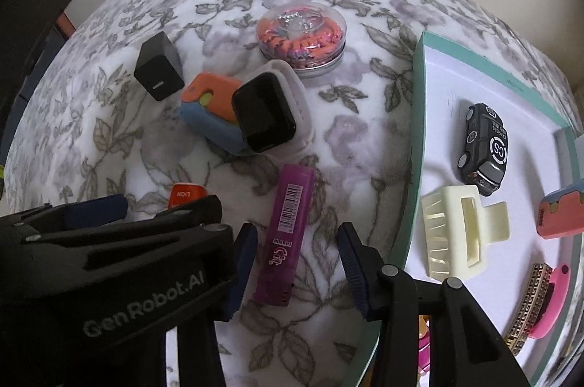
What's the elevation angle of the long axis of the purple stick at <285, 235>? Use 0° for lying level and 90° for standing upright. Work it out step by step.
Ends: upper <299, 164>; lower <272, 306>
Axis, lower to upper (right, down, forward): x=0.18, y=-0.97, z=0.18
Up: x=-0.09, y=-0.20, z=-0.98
Result: 0 deg

